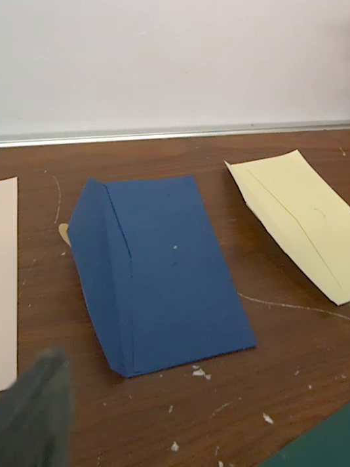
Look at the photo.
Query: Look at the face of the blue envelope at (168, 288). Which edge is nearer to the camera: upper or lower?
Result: lower
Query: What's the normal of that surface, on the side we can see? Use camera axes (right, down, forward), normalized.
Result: (0.11, -0.70, -0.71)
